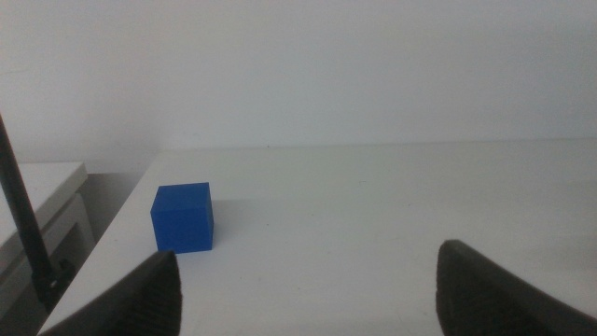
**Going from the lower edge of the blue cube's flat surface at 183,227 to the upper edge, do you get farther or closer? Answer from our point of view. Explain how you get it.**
Normal (right, down, forward): x=0.09, y=0.50, z=-0.86
Result: Closer.

